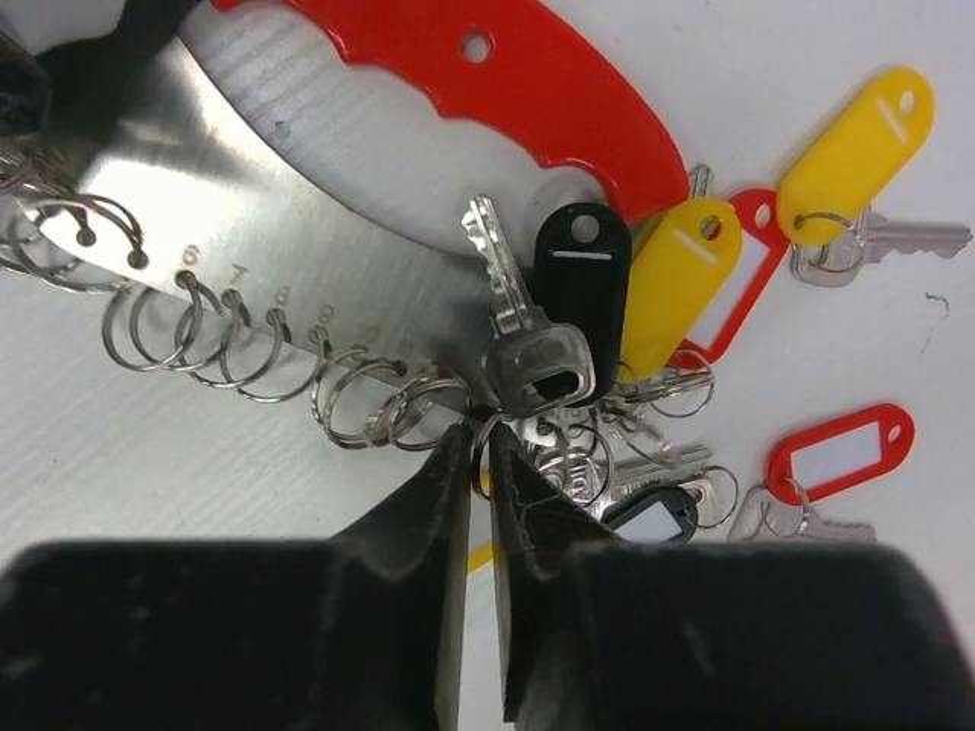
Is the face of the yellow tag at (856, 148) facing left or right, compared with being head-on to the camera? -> Right.
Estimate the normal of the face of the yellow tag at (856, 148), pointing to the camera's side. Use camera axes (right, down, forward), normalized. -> (0.13, 0.20, -0.97)
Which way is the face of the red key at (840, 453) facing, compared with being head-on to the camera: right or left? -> Right.
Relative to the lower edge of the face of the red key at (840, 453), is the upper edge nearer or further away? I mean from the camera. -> Nearer.
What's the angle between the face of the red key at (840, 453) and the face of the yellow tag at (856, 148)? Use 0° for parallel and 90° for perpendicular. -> 4 deg.
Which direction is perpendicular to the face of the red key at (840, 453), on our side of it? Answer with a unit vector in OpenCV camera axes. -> (0.19, 0.24, -0.95)
